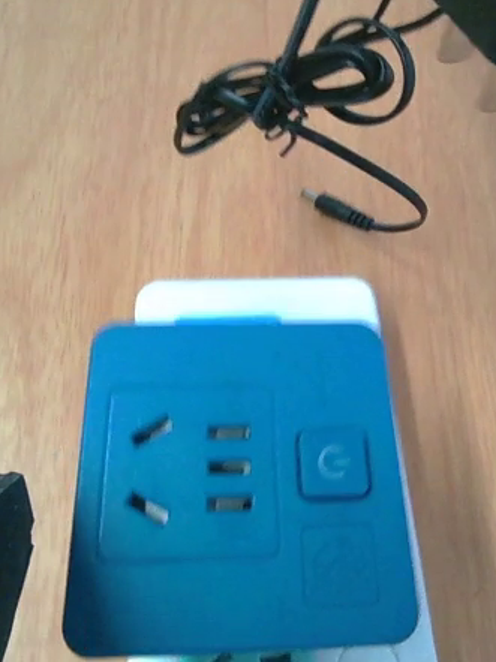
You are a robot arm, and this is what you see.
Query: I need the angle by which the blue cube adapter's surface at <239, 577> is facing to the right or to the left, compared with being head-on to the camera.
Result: to the right by 2 degrees
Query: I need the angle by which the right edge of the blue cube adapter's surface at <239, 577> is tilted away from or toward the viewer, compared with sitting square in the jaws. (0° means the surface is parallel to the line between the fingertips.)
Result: away from the viewer by 5 degrees
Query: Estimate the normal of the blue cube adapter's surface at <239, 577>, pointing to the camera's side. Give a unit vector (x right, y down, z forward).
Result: x=0.04, y=-0.42, z=-0.91
